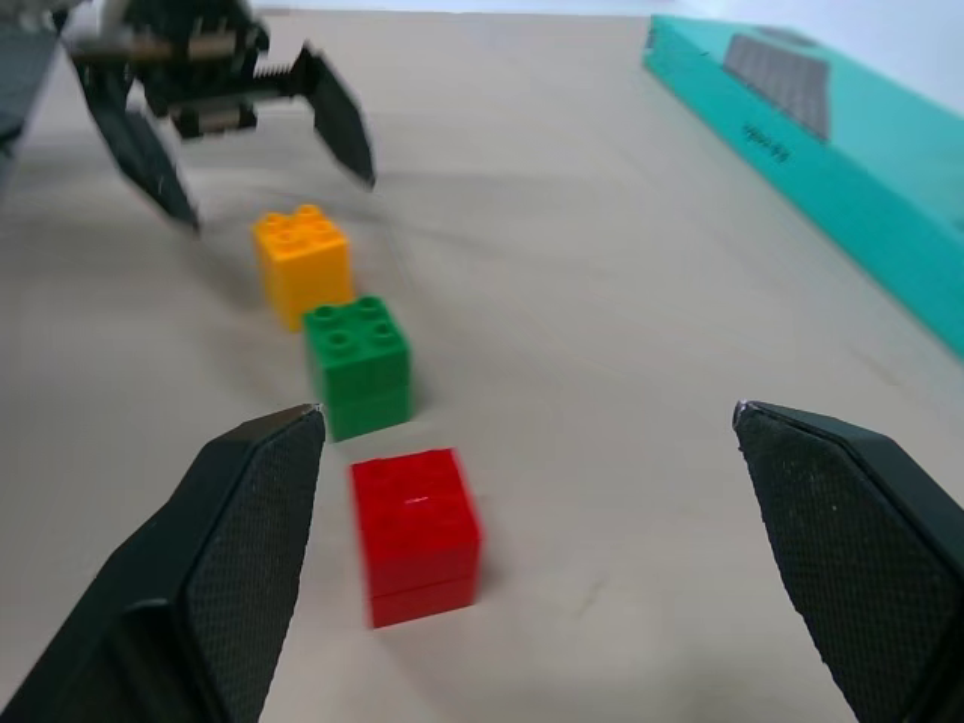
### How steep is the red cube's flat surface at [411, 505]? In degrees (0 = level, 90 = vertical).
4°

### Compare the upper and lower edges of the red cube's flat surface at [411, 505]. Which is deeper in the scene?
upper

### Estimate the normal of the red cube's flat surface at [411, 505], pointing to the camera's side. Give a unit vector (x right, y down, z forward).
[0.09, -0.69, -0.72]

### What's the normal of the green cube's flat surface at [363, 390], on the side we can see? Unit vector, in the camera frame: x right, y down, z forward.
[0.43, 0.61, -0.67]

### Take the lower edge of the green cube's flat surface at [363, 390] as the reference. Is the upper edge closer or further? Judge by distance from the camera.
closer

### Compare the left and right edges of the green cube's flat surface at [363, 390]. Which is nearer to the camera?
left

